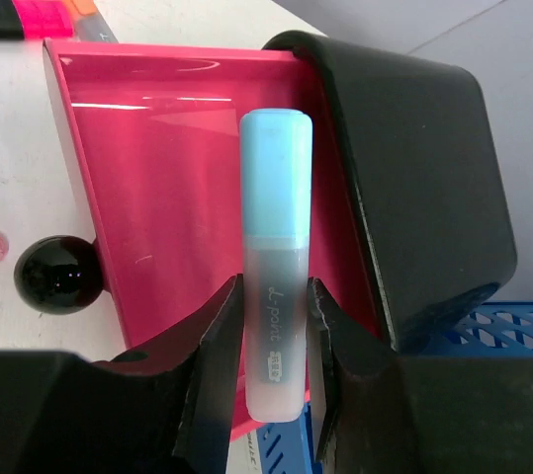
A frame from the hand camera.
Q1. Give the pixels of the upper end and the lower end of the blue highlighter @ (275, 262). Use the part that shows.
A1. (276, 108) and (274, 422)

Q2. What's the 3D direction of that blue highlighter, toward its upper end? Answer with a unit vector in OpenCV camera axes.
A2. [0.00, -0.98, -0.22]

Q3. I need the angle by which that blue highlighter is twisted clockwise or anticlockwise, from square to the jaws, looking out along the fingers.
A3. 1° clockwise.

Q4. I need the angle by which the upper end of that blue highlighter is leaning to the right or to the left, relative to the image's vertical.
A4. 0°.

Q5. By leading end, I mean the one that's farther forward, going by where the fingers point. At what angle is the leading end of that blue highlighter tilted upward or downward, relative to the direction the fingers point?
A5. 53° upward.

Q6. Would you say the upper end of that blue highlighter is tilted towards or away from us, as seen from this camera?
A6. Towards us.

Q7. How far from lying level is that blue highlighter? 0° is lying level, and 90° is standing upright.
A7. 18°.

